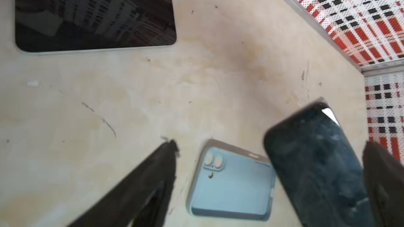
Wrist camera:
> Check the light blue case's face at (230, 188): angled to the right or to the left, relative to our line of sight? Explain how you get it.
Normal (right, down, forward): [0.51, -0.01, -0.86]
Result: To the right.
